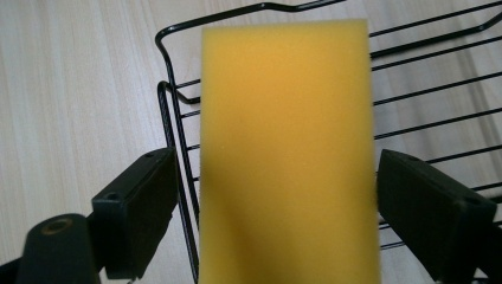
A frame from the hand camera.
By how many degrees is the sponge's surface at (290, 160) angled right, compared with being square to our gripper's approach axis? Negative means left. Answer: -6
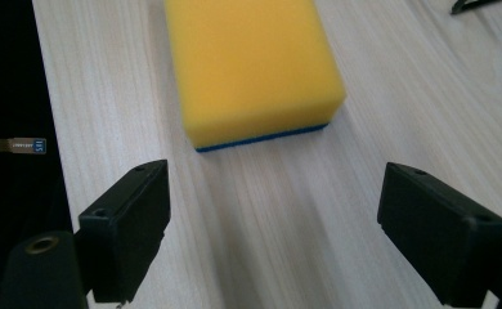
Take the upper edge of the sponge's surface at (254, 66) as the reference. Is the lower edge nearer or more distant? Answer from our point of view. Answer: nearer
